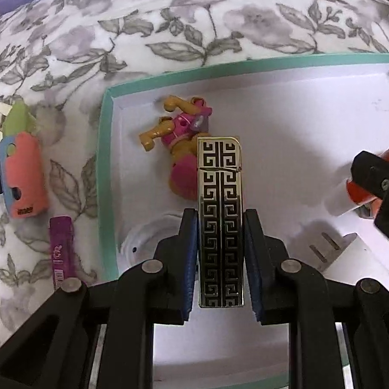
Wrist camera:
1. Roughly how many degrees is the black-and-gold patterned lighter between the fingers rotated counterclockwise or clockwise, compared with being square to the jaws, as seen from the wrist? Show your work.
Ends: upper [217, 135]; lower [223, 308]
Axis, lower to upper (right, down, forward): x=-0.02, y=-1.00, z=0.08
Fingers: x=0.07, y=-0.43, z=0.90
Result: 2 degrees CCW
